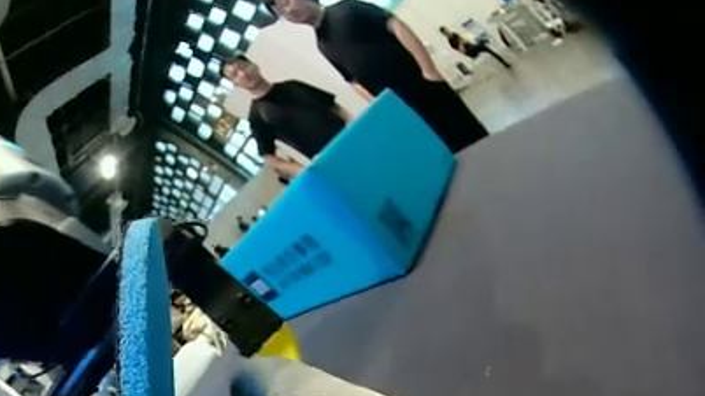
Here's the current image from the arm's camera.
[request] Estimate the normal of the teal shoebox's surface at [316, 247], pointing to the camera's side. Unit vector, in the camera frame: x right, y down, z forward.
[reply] [-0.41, 0.52, -0.75]
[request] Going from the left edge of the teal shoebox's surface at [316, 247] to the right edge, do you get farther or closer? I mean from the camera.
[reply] closer
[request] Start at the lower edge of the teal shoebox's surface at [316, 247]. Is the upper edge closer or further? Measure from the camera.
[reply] closer
